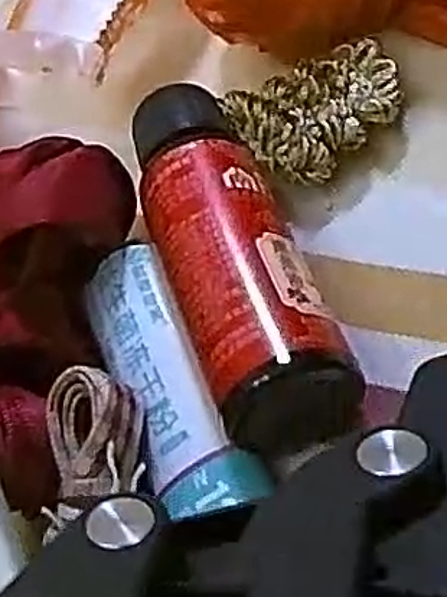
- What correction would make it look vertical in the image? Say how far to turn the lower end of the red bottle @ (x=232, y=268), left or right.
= Turn it 23° left
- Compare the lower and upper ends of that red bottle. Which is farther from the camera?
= Upper
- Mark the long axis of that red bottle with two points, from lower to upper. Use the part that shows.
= (x=314, y=444) and (x=162, y=87)
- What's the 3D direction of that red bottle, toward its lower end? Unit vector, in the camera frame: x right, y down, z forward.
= [0.30, 0.75, -0.59]
